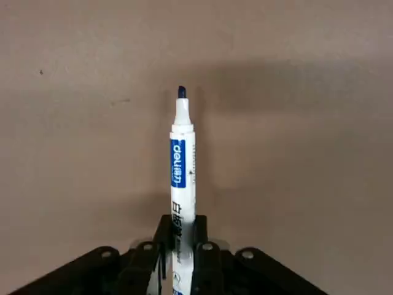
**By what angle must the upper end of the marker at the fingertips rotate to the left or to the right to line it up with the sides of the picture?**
0 deg

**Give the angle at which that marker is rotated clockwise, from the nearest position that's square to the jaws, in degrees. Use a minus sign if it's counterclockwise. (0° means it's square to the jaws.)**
1

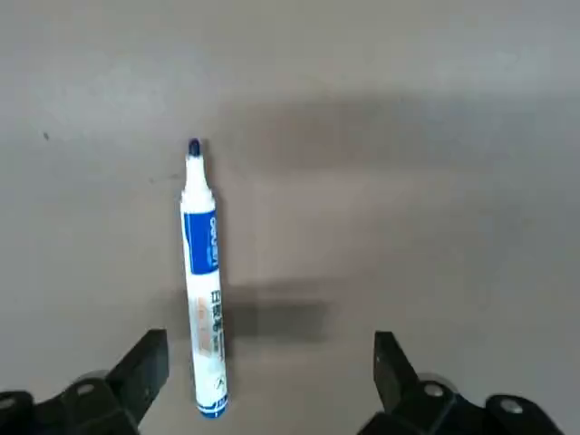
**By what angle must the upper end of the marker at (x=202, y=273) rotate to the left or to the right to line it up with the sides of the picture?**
Turn it 4 deg to the right

